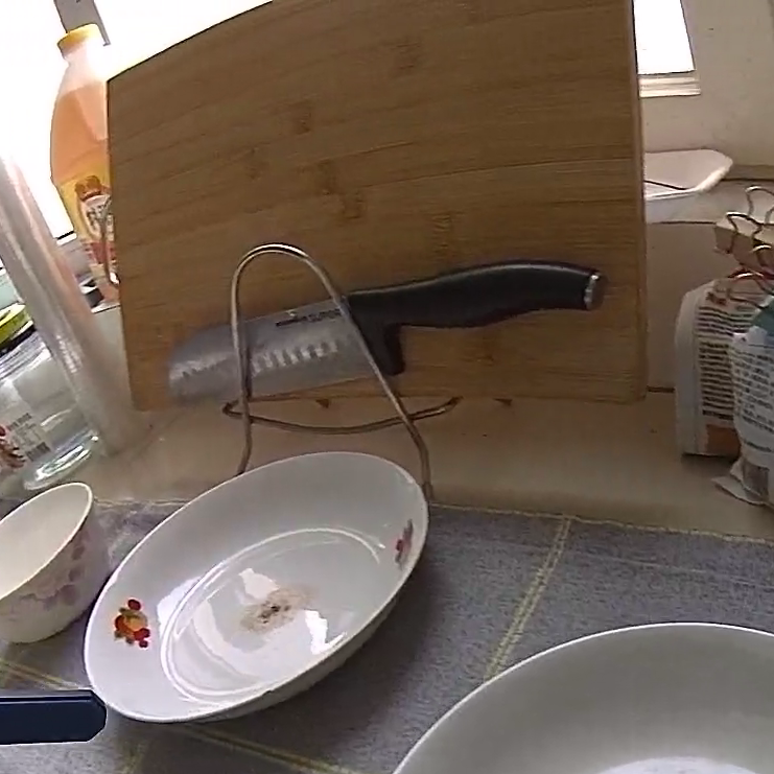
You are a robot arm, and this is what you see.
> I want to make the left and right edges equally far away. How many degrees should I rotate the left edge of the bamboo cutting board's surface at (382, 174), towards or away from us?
Turn it towards us by 35°
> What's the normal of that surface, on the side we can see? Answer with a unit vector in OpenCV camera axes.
[-0.56, 0.13, -0.82]
